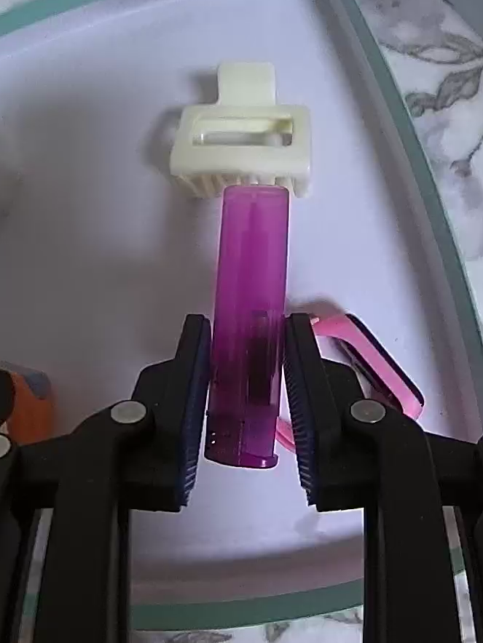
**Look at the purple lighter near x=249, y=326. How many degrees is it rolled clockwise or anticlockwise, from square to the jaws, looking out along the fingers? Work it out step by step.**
Ends: upper x=261, y=185; lower x=235, y=466
Axis, lower to upper (right, down, forward): x=0.09, y=-0.99, z=-0.06
Fingers: x=0.00, y=-0.49, z=0.87
Result: Clockwise by 6°.

